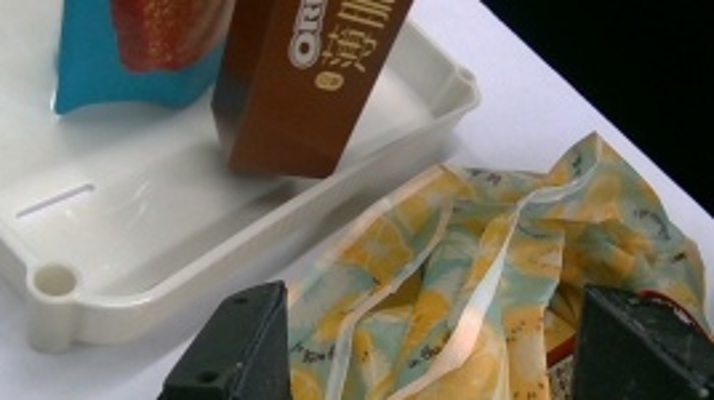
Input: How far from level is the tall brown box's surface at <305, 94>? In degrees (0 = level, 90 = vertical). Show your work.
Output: Normal (right, down, forward): (0.19, 0.70, -0.68)
Up: (0.44, -0.63, -0.64)
Result: 86°
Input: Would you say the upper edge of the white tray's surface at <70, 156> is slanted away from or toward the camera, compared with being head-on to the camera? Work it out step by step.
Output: Normal (right, down, forward): (0.43, -0.64, -0.63)
Result: away
